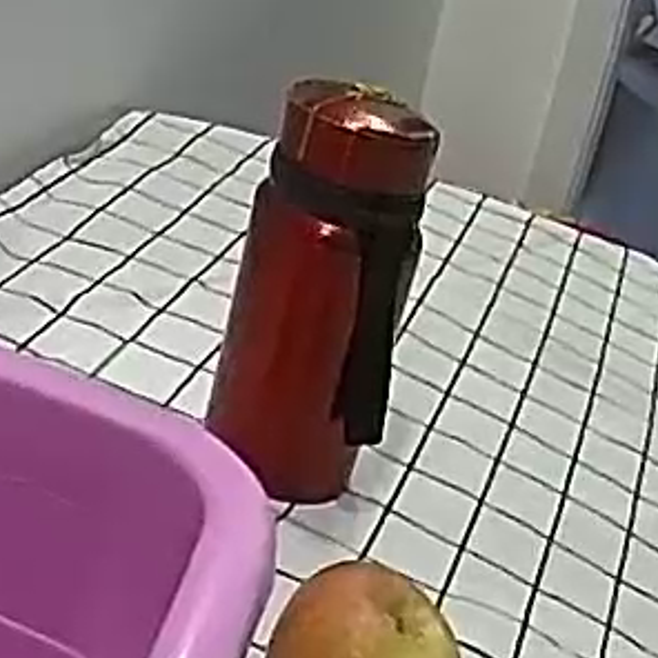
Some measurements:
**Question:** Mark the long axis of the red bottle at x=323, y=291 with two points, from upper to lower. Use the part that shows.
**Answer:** x=365, y=85 and x=273, y=496

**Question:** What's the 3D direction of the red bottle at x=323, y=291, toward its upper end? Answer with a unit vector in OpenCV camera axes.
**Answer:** (0.25, -0.90, -0.35)

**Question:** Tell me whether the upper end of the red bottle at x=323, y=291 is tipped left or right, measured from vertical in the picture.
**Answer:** right

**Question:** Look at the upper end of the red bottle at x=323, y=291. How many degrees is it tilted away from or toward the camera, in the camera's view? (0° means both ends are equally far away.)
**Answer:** 19 degrees toward the camera

